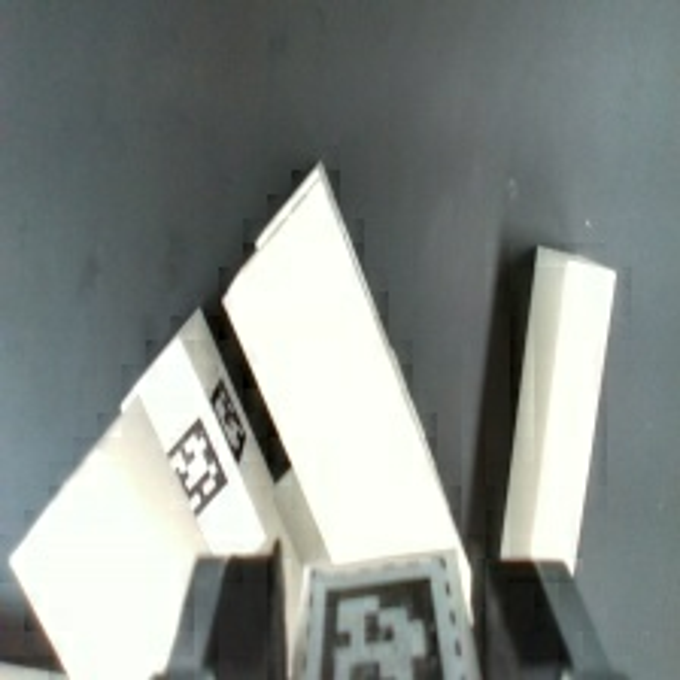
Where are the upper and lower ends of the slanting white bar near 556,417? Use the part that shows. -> 576,256 and 536,578
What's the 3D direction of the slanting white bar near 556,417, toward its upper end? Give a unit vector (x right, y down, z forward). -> [0.12, -0.97, -0.22]
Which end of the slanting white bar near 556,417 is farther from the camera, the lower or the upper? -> the lower end
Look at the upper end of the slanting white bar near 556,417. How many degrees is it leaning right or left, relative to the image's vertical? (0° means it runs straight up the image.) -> right by 7 deg
